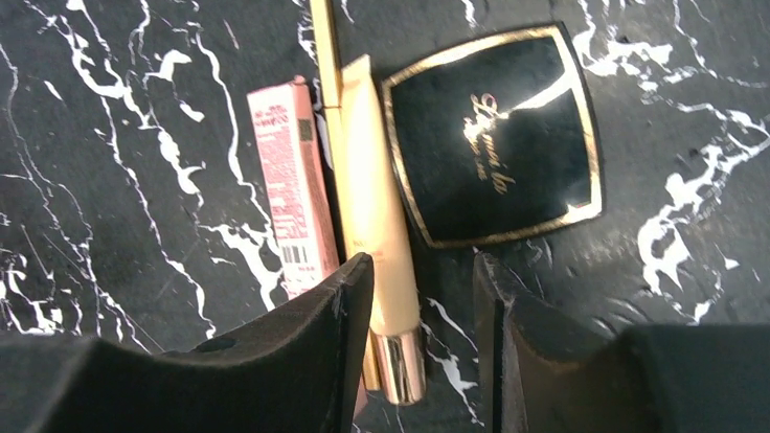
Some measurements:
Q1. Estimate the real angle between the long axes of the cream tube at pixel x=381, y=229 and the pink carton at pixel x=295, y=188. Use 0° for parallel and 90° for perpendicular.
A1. 1°

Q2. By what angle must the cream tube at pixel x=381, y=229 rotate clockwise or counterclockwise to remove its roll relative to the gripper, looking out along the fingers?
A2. turn it clockwise by 12°

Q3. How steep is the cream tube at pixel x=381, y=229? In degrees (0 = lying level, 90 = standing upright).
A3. 1°

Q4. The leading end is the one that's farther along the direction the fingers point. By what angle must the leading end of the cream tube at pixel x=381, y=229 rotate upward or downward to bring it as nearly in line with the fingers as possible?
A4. turn it downward by 48°

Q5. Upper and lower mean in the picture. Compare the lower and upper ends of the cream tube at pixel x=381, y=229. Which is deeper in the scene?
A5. the lower end

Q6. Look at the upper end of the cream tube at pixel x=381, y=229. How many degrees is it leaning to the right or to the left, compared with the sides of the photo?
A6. to the left by 10°

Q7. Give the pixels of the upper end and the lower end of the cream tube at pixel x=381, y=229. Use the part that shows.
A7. x=349, y=57 and x=413, y=403

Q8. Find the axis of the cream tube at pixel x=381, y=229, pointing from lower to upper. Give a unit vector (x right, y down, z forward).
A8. (-0.18, -0.98, -0.13)

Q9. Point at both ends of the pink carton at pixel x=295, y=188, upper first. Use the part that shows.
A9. x=273, y=78 and x=317, y=293

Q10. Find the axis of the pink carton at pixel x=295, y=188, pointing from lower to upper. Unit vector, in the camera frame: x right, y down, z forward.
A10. (-0.18, -0.98, -0.11)

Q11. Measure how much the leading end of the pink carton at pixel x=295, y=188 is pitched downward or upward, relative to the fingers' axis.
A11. upward by 47°

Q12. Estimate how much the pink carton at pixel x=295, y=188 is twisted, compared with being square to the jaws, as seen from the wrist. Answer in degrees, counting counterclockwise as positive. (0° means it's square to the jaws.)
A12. 13

